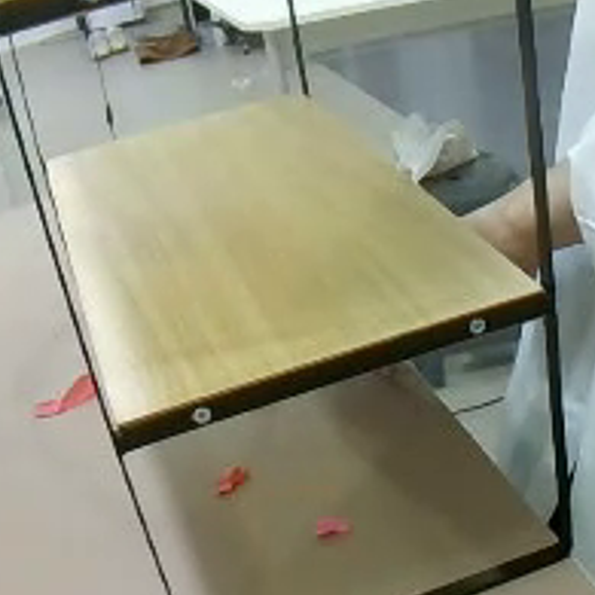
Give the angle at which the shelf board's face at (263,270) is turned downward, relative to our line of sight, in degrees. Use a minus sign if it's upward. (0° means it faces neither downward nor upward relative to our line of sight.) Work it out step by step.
Normal (right, down, forward): x=-0.19, y=-0.88, z=-0.44
Result: -65
